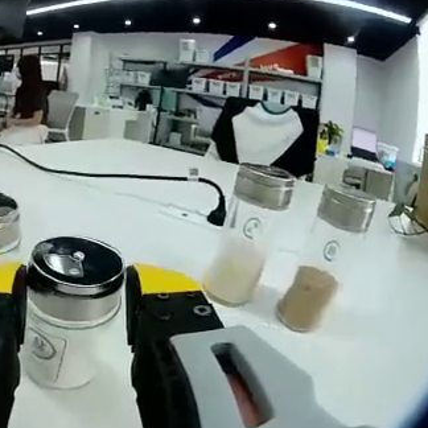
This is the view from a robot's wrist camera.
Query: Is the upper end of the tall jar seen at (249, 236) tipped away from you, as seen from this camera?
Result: no
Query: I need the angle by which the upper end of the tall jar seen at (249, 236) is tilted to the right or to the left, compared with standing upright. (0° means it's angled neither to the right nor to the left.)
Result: 2° to the left
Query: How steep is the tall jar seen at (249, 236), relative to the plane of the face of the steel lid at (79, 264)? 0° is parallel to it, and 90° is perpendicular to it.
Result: 87°
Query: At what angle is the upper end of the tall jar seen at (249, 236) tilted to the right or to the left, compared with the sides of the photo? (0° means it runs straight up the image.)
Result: 17° to the right
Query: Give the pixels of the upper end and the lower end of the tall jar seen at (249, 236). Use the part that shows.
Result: (266, 166) and (223, 304)
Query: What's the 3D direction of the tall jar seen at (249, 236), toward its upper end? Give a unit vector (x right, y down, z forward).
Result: x=0.20, y=-0.92, z=-0.33
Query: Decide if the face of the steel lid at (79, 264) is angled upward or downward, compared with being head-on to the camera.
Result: upward
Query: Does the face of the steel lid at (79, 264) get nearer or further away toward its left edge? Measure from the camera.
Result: nearer
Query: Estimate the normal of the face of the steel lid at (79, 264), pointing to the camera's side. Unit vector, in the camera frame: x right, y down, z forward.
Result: x=0.24, y=-0.90, z=-0.36
